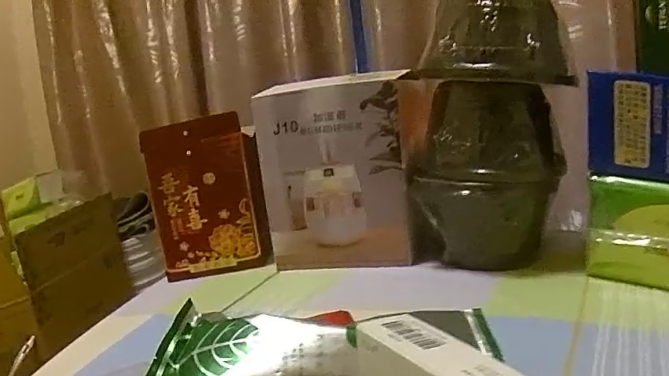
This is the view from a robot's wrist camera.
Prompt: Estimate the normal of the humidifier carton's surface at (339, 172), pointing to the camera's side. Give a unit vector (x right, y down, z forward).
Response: x=-0.31, y=0.17, z=-0.94

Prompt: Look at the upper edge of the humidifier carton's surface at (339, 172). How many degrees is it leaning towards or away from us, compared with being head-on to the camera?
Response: 9° towards.

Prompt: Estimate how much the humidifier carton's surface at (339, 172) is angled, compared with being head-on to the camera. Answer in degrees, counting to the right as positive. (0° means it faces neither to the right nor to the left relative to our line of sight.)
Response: -18

